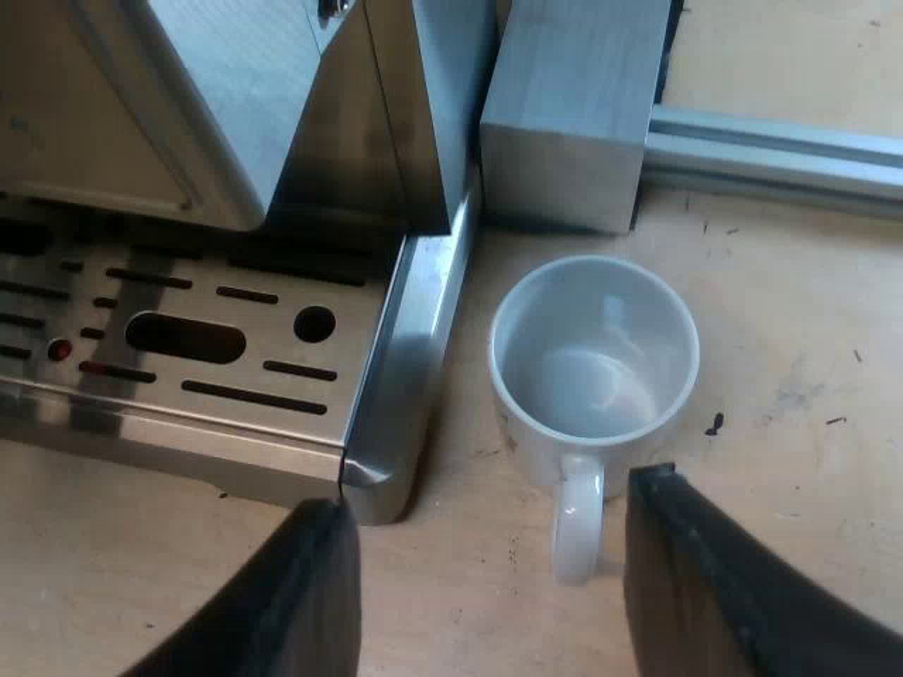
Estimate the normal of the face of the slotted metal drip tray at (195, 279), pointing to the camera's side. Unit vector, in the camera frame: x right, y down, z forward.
(-0.09, -0.41, -0.91)

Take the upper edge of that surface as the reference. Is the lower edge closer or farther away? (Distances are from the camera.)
closer

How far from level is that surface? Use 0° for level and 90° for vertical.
1 degree

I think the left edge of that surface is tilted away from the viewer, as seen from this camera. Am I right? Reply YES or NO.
YES

